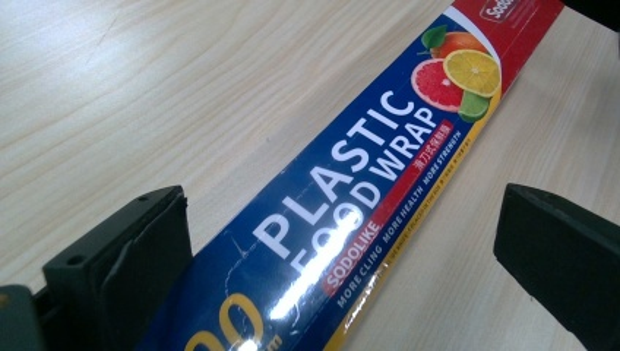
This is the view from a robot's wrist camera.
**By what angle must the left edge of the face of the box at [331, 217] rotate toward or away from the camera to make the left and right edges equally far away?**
Turn it 8 degrees away from the camera.

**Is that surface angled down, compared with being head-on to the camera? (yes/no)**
No.

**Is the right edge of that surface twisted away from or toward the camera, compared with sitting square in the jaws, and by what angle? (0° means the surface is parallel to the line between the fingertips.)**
4 degrees away from the camera.

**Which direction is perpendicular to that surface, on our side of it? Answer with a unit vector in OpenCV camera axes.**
x=0.06, y=-0.48, z=-0.87

